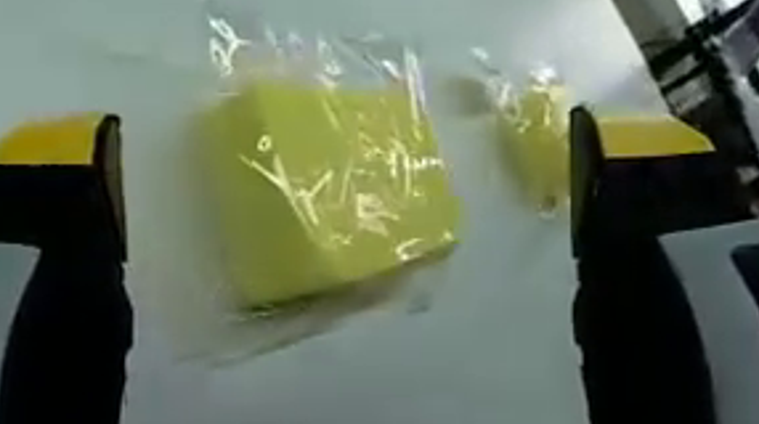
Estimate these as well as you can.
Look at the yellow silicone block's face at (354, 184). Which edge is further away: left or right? Right.
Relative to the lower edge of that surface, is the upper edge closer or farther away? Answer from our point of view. Farther away.
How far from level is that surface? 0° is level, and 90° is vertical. 2°.
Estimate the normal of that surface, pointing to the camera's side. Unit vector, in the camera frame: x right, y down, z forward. (0.70, -0.31, -0.64)
